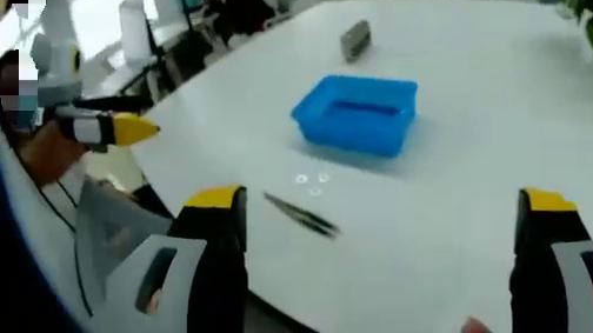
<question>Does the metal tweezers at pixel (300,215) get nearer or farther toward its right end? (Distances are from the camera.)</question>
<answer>nearer</answer>
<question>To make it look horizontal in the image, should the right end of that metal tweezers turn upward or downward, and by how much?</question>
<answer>turn it up by 28 degrees</answer>
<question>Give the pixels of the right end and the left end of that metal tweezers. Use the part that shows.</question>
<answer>(338,234) and (263,194)</answer>
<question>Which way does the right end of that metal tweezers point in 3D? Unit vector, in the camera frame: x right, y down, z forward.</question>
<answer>x=0.72, y=0.31, z=-0.62</answer>
